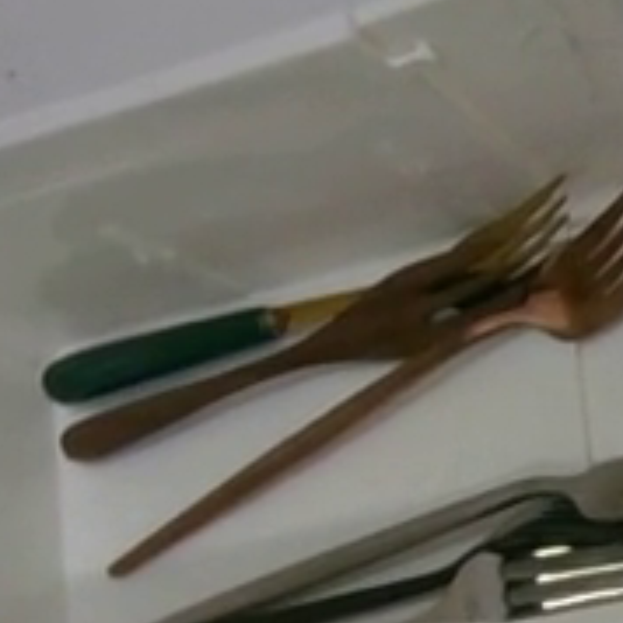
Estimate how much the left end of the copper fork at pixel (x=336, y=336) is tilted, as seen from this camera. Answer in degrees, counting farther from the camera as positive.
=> 34
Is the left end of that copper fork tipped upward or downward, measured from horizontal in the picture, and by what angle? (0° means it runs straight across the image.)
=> 25 deg down
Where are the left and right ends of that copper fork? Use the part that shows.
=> (x=68, y=458) and (x=582, y=224)
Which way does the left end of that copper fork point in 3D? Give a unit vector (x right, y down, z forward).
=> x=-0.75, y=0.39, z=0.54
